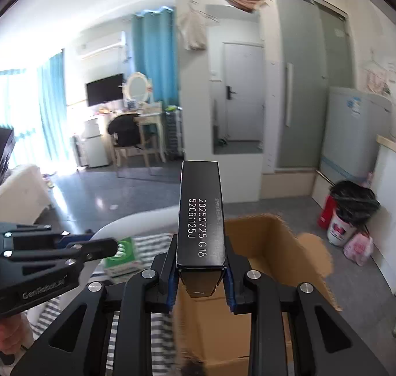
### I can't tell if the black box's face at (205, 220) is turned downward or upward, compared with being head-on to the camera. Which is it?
up

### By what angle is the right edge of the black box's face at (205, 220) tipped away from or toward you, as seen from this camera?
away by 6 degrees

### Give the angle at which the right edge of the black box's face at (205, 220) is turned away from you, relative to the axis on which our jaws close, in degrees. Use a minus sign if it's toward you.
4

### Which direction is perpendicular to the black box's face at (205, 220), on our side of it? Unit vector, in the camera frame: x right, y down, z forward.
[0.06, -0.61, -0.79]

